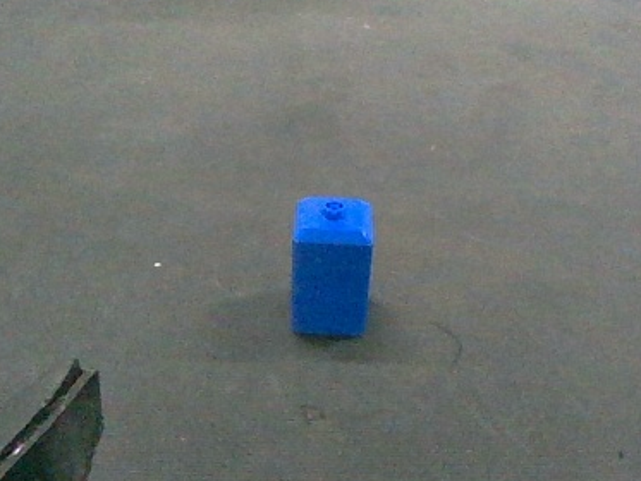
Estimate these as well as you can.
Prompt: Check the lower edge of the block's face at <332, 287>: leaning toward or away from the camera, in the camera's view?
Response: away from the camera

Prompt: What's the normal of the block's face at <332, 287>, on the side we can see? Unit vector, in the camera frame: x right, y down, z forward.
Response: x=-0.03, y=0.56, z=-0.83

